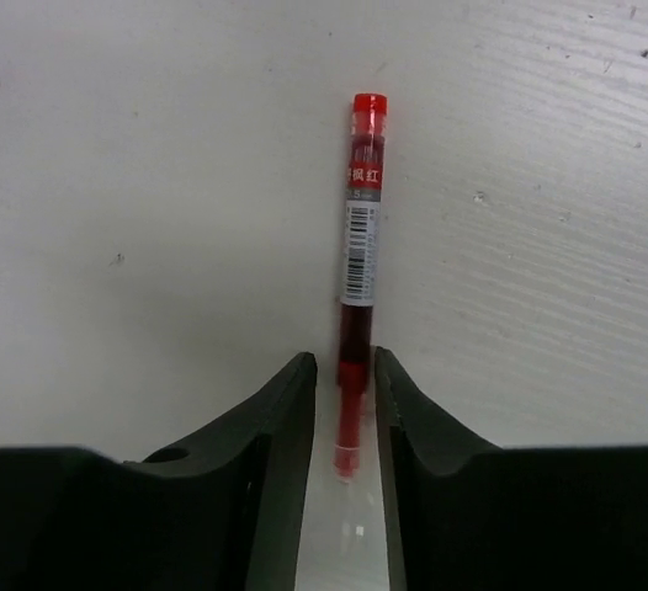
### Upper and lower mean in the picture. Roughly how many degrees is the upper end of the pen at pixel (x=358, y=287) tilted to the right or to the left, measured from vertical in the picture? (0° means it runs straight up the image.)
3° to the right.

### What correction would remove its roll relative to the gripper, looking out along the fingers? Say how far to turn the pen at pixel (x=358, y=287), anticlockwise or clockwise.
Turn it 5° anticlockwise.

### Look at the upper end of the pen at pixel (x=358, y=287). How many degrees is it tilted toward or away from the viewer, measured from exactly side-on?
8° toward the viewer.

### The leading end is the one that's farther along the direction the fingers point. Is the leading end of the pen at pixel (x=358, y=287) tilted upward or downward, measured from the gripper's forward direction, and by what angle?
48° upward.

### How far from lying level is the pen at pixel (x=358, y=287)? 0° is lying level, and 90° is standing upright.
3°.

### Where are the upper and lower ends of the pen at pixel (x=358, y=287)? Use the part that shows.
(x=369, y=93) and (x=347, y=478)

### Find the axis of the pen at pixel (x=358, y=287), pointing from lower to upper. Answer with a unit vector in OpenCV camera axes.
x=0.05, y=-0.99, z=-0.14

